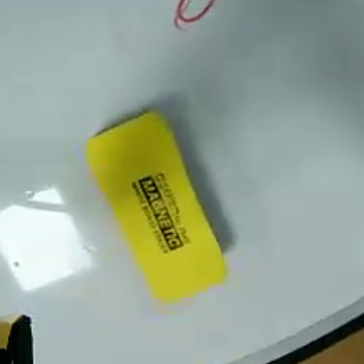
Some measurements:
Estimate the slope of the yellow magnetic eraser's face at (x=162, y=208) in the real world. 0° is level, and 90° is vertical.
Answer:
2°
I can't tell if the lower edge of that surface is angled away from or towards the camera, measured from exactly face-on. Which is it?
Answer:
Away
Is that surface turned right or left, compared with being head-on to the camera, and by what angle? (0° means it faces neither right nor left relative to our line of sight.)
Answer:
Right by 1°
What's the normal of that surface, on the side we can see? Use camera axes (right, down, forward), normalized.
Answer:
x=0.07, y=0.18, z=-0.98
